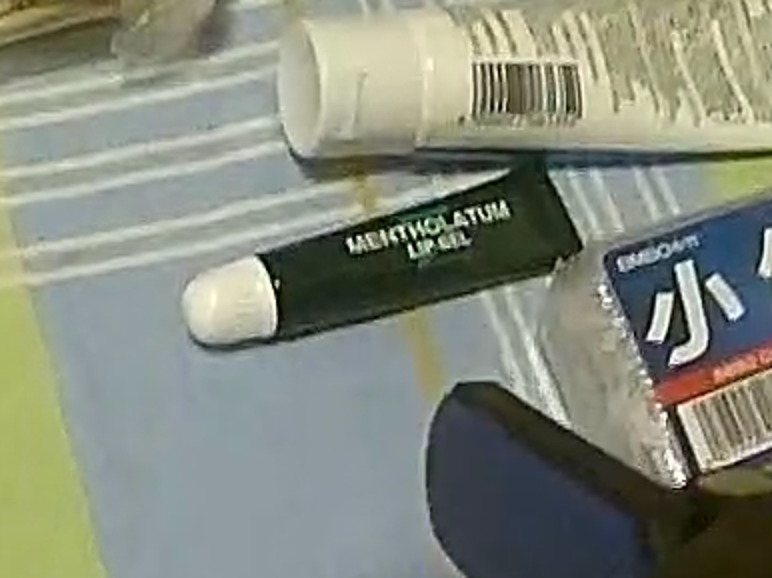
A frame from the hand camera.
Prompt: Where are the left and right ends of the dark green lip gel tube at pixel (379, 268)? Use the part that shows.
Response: (186, 327) and (571, 205)

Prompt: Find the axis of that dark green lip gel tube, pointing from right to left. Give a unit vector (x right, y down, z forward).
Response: [-0.85, 0.26, -0.45]

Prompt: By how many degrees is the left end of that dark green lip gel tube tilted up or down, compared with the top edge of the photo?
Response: Down by 18 degrees.

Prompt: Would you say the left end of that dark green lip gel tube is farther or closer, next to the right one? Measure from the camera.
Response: Closer.

